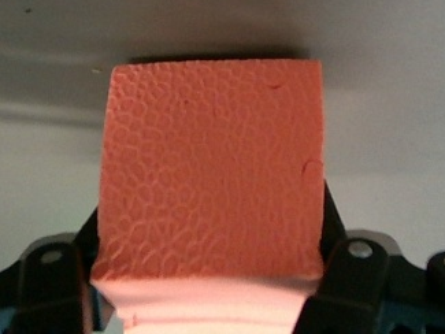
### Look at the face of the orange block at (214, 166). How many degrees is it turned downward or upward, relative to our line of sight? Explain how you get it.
Normal (right, down, forward): x=-0.05, y=-0.30, z=-0.95
Result: 17° up

